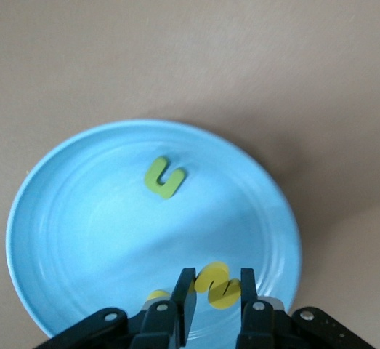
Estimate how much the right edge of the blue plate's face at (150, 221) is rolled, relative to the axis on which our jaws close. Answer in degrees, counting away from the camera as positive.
1

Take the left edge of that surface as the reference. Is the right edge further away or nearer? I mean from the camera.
Nearer.

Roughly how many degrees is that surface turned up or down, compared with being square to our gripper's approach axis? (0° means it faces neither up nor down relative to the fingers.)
9° down.

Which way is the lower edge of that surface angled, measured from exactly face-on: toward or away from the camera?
Away.

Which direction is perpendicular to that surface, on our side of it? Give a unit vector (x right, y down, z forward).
x=-0.13, y=0.23, z=-0.96

